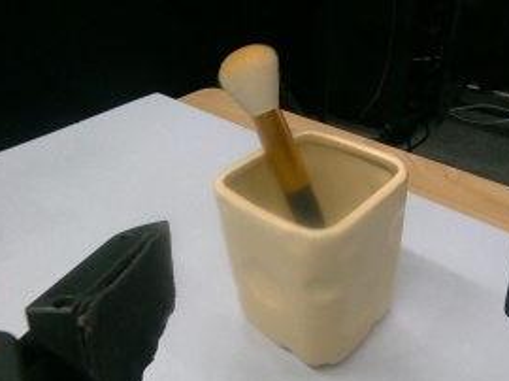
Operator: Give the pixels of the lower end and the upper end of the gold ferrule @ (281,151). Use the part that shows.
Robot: (298,189) and (264,112)
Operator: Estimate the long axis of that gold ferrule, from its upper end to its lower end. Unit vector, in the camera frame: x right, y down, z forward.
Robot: (0.43, 0.86, 0.27)
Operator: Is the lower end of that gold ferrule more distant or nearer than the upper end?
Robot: more distant
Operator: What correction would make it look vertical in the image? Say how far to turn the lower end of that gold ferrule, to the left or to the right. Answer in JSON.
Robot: {"turn": "left", "degrees": 24}
